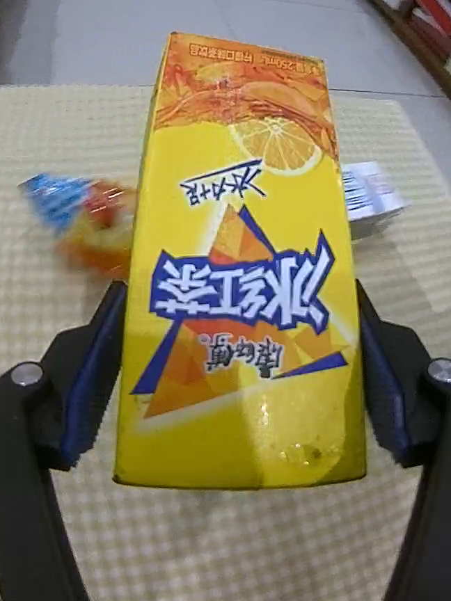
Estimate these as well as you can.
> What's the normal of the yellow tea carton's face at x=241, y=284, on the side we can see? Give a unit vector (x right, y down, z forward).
(0.18, -0.28, -0.94)
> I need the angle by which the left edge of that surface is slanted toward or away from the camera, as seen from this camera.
toward the camera by 13 degrees
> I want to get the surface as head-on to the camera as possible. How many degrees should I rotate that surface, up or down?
turn it down by 19 degrees
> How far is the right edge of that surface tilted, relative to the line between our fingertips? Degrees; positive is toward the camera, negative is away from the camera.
-11
